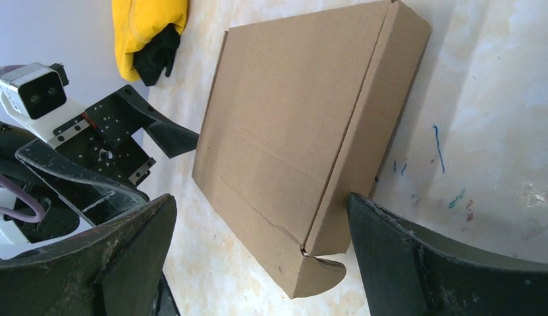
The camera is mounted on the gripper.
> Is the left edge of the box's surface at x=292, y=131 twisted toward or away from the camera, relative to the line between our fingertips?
Away.
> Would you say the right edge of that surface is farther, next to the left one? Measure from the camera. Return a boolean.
False
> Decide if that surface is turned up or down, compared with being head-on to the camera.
Up.
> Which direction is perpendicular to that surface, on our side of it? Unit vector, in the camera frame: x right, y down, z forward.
(-0.80, -0.12, -0.58)
